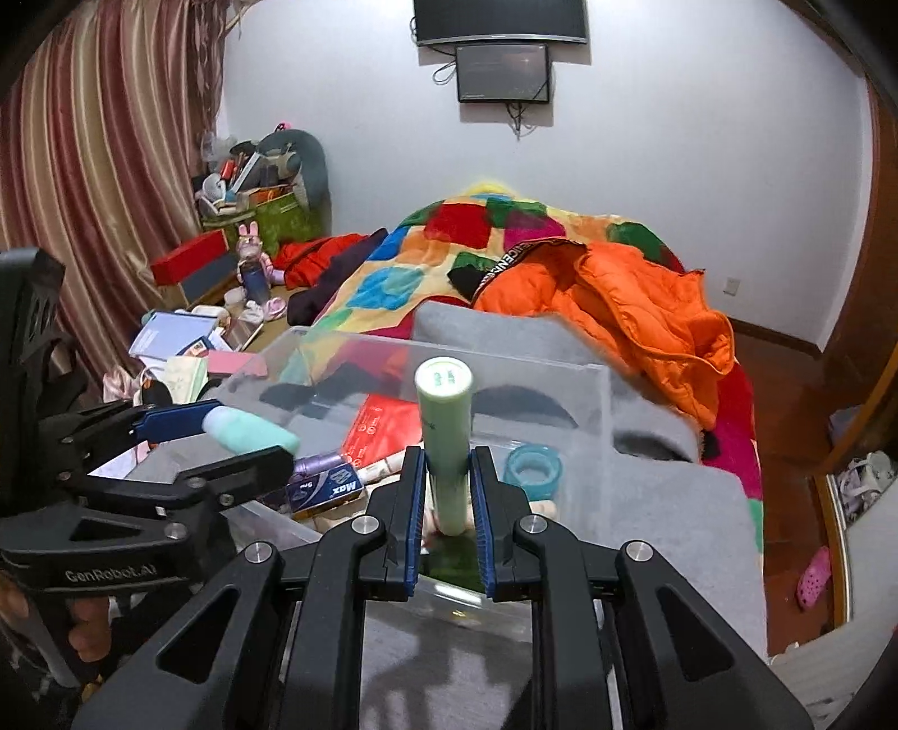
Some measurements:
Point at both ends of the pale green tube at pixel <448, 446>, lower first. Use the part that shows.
<453, 535> and <443, 356>
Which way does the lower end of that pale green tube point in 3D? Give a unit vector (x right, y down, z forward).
(0.03, 0.76, 0.65)
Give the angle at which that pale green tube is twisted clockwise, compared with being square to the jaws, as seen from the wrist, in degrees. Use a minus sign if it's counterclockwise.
-3
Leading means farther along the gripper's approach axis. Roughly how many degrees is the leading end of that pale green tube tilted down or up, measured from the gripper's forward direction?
63° down
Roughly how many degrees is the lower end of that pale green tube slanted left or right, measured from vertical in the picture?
3° right
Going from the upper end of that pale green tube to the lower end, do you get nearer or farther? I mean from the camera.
farther
